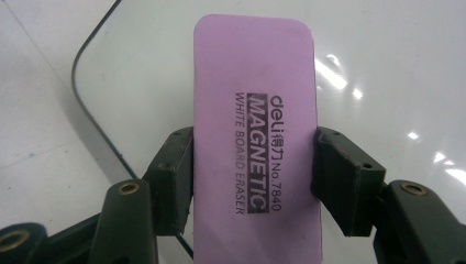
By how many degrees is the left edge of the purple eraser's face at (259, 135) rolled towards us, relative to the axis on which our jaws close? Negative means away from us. 5
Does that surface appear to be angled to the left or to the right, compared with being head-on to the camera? Right.
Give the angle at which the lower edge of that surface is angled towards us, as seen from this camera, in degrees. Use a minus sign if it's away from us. 2
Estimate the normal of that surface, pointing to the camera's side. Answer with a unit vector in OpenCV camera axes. [0.09, -0.06, -0.99]
